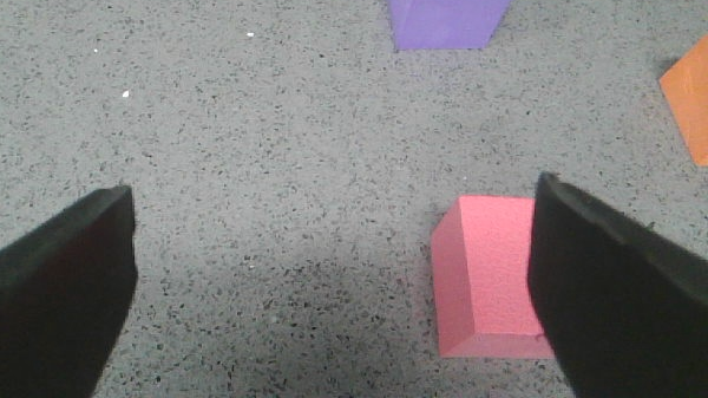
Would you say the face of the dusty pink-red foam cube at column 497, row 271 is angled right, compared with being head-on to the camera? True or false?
true
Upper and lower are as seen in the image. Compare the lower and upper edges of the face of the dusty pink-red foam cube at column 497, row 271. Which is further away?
the upper edge
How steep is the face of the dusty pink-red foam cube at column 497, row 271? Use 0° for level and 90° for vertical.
1°
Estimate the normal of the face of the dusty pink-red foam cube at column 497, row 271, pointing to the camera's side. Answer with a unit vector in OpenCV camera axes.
x=0.09, y=-0.37, z=-0.92
